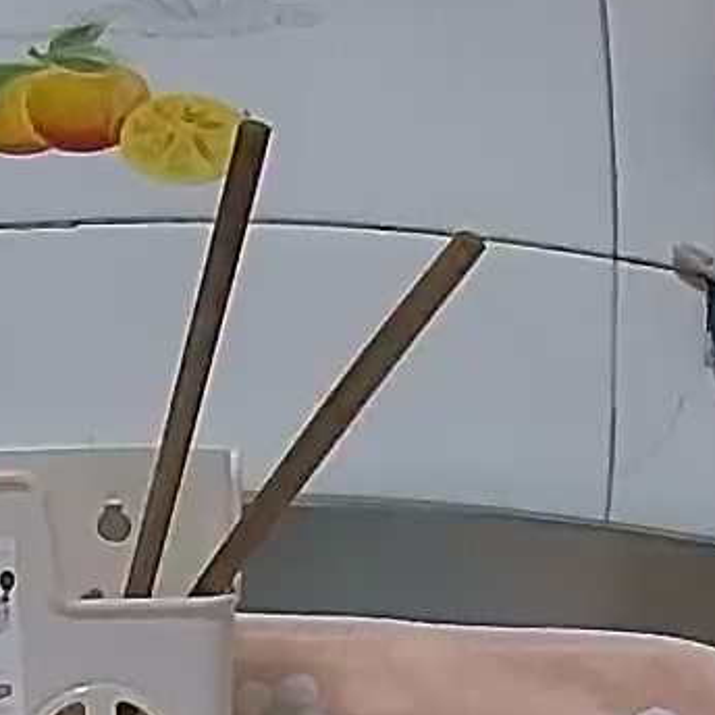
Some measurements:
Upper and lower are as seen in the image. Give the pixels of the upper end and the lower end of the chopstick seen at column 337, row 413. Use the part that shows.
column 474, row 233 and column 201, row 599
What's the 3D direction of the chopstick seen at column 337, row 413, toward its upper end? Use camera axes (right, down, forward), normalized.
(0.56, -0.79, -0.26)
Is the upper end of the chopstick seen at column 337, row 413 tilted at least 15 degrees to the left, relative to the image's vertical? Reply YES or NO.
NO
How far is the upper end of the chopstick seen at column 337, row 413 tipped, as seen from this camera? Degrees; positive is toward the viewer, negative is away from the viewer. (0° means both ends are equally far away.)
18
